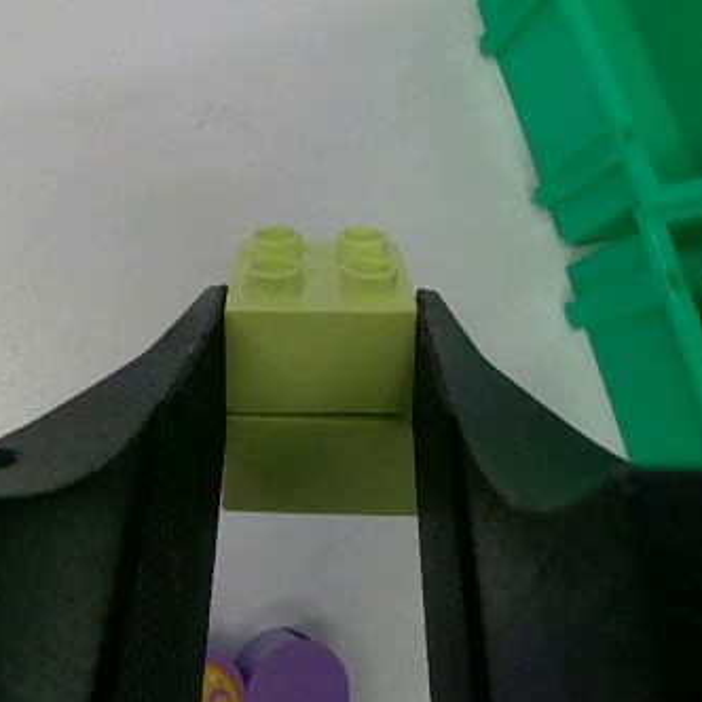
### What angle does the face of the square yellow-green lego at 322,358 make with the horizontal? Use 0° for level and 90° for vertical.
37 degrees

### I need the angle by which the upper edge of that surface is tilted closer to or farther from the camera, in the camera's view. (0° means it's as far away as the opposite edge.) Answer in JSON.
{"direction": "closer", "degrees": 24}

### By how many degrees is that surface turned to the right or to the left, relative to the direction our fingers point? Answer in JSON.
{"direction": "right", "degrees": 3}

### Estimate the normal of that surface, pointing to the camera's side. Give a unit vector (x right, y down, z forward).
x=0.02, y=0.39, z=-0.92

